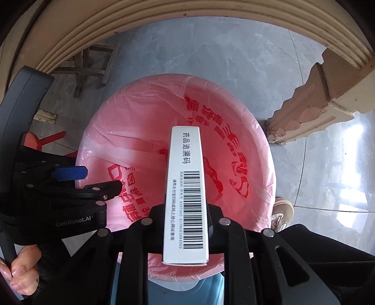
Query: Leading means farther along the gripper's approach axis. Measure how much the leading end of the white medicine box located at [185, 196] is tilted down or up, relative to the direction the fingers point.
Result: Up by 37 degrees.
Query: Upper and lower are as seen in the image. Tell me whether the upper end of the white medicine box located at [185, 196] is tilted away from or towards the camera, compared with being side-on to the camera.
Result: Away from the camera.
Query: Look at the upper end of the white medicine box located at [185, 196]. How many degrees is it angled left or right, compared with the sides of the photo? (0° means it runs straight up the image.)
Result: Left by 1 degree.
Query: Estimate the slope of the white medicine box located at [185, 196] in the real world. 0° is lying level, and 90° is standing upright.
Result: 33 degrees.
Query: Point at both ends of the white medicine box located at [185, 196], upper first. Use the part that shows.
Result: [184, 125] and [186, 266]
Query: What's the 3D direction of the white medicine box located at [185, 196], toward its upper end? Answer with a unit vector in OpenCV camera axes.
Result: (-0.02, -0.76, 0.65)
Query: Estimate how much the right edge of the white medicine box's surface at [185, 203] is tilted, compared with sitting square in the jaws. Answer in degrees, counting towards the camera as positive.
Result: -1
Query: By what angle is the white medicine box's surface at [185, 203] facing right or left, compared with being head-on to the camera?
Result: Right by 2 degrees.
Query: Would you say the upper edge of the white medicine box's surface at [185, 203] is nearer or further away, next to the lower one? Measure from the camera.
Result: Further away.
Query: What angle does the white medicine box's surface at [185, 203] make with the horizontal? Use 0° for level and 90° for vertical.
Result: 37 degrees.
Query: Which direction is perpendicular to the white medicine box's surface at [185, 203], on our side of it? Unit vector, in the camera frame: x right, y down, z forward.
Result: (0.04, -0.65, -0.76)
